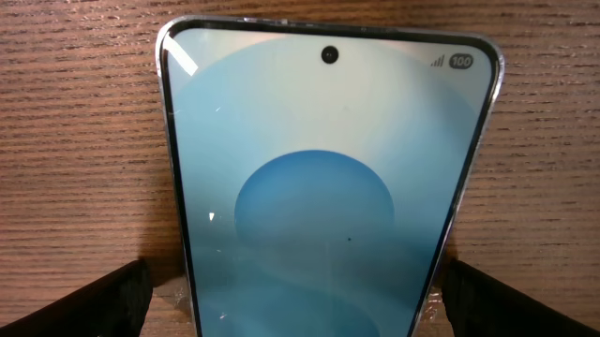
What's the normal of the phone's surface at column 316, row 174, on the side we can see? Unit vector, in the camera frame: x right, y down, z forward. x=0.02, y=0.42, z=-0.91
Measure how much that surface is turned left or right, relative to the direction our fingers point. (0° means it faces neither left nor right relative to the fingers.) 1° right
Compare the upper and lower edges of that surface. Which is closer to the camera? the upper edge
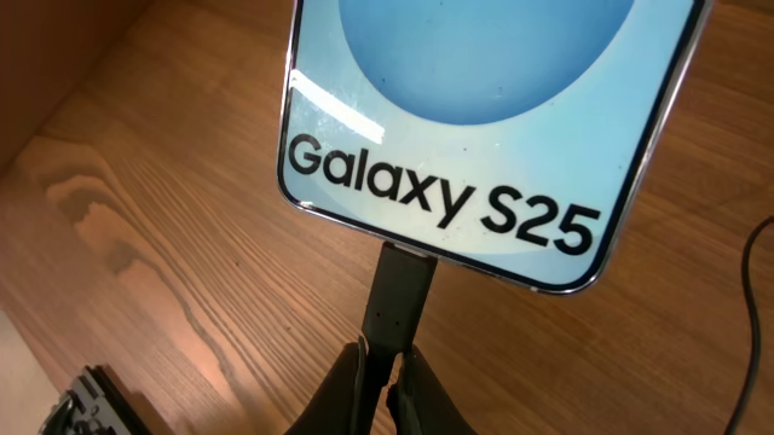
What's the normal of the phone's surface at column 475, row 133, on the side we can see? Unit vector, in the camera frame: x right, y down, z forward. x=-0.33, y=0.21, z=-0.92
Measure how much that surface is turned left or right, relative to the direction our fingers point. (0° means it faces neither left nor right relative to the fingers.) 20° left
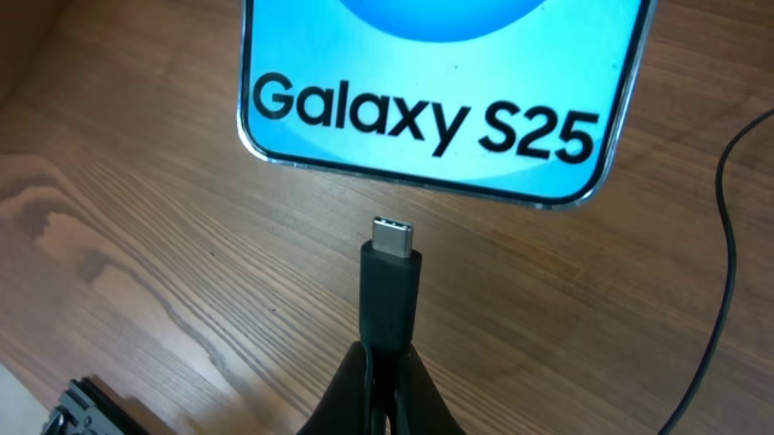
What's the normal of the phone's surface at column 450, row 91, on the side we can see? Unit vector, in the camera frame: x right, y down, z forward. x=-0.21, y=0.22, z=-0.95
